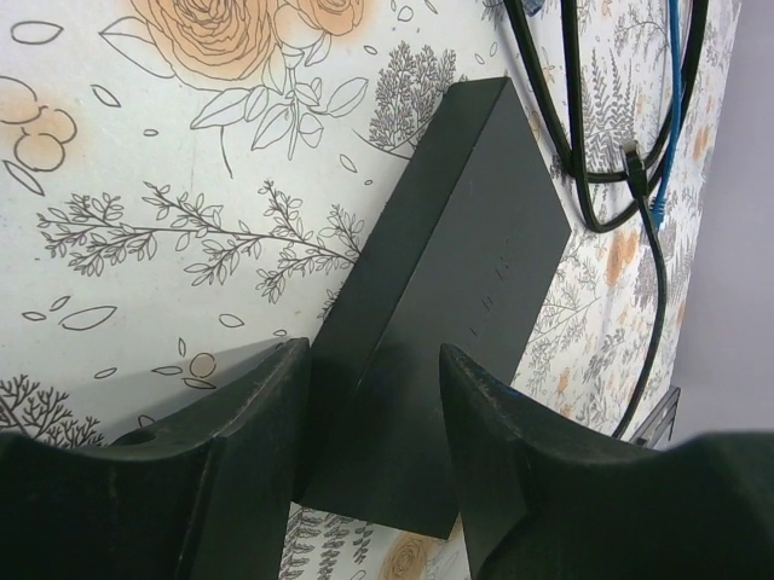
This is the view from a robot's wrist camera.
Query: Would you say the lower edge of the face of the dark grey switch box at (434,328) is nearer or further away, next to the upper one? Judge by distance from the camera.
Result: further away
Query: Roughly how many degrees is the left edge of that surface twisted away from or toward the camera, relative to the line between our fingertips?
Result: 47° toward
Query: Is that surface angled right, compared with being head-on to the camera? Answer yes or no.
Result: yes
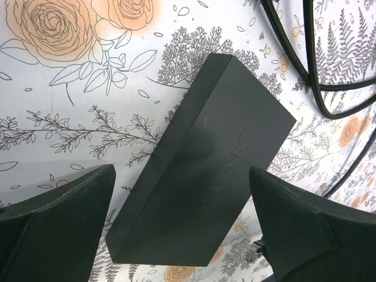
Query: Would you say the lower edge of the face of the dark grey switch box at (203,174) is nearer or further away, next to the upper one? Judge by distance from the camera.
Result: further away
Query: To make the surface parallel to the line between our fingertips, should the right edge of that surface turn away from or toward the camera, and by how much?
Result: turn it 30° toward the camera
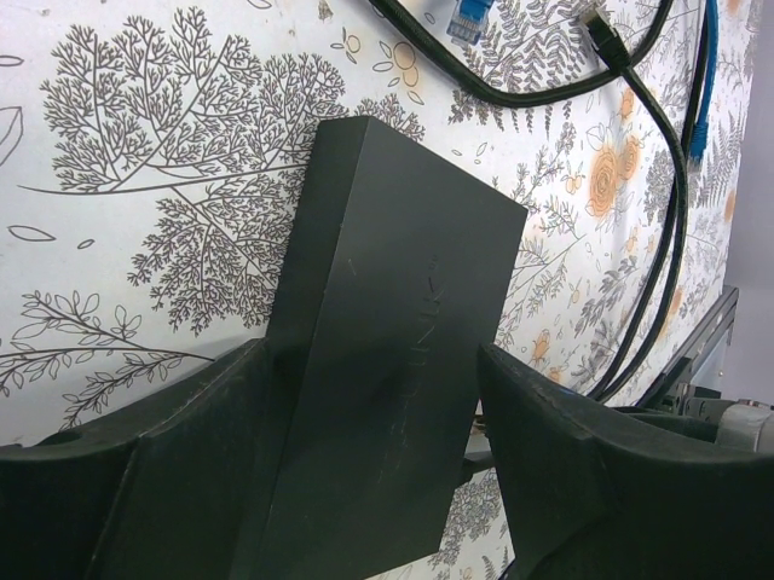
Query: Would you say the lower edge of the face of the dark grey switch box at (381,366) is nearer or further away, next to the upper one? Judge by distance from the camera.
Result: further away
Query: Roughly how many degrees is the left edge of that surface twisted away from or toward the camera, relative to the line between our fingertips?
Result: 41° toward
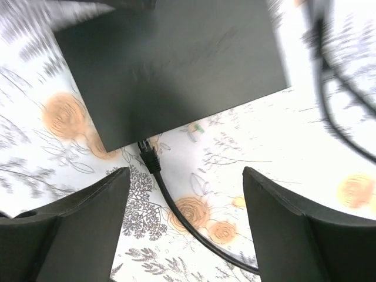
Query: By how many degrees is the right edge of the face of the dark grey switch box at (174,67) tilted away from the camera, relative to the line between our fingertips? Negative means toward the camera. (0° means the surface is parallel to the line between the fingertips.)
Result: 4
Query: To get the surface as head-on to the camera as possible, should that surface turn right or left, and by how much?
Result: 0°
